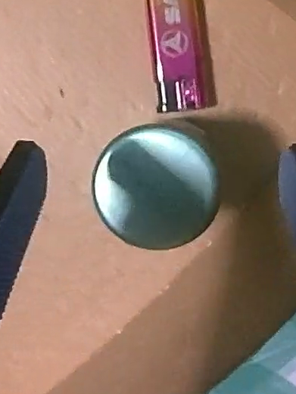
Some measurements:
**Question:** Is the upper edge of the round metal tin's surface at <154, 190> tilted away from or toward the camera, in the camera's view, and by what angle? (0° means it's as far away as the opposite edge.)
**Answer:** 11° toward.

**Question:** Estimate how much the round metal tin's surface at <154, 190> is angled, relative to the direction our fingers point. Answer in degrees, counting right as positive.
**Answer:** -7

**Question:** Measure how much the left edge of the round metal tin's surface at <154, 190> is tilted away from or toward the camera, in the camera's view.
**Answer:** 7° away.

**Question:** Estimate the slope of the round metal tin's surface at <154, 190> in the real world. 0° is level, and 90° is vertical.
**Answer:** 1°.

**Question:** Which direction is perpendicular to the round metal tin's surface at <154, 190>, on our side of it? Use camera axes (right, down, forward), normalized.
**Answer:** (-0.13, 0.20, -0.97)

